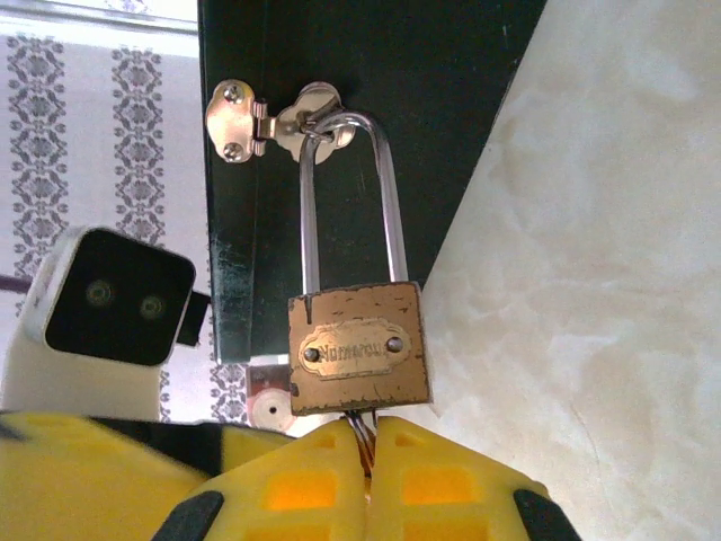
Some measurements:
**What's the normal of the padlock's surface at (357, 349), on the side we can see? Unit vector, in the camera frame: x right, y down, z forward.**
x=-0.19, y=-0.22, z=-0.96

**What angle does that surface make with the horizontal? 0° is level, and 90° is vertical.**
62°

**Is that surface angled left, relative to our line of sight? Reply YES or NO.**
YES

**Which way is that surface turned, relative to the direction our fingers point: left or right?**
Left

